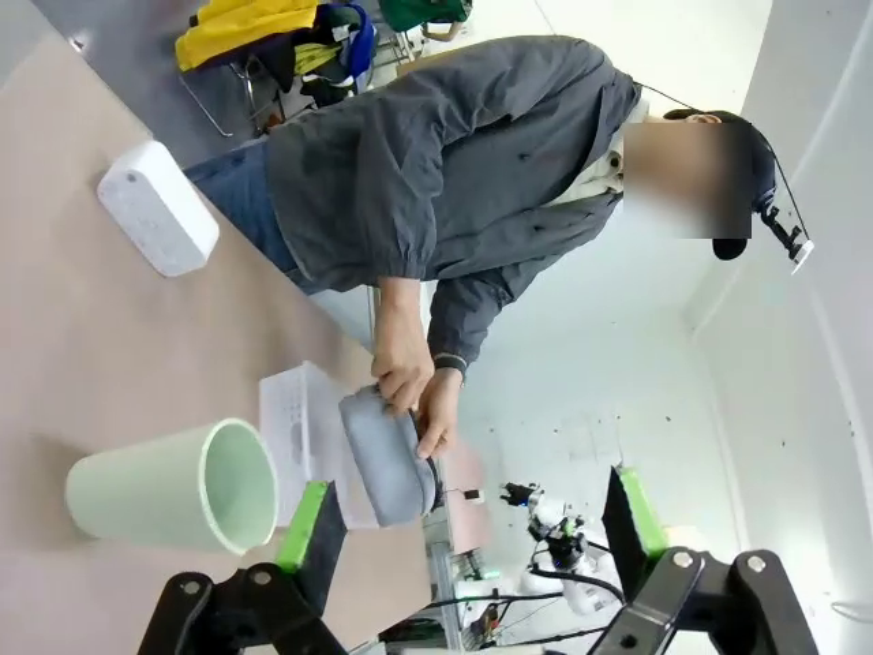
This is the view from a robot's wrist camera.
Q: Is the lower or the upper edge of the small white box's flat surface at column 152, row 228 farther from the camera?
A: lower
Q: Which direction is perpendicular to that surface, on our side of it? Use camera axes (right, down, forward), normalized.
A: [0.03, 0.80, -0.61]
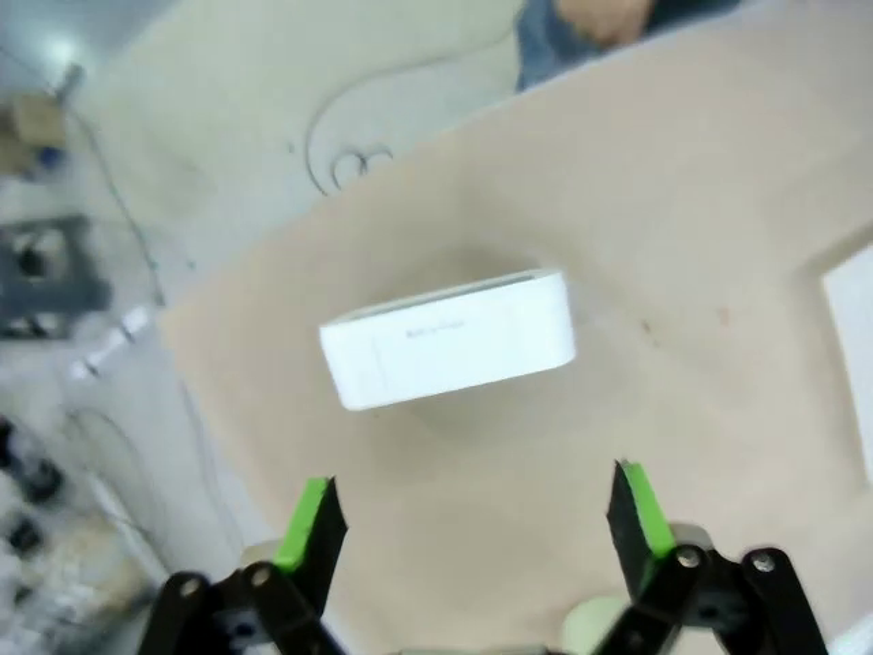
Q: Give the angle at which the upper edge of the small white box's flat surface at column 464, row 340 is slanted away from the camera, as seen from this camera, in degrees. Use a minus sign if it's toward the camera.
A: -11
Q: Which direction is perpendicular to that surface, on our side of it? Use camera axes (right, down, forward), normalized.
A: [-0.08, 0.17, -0.98]
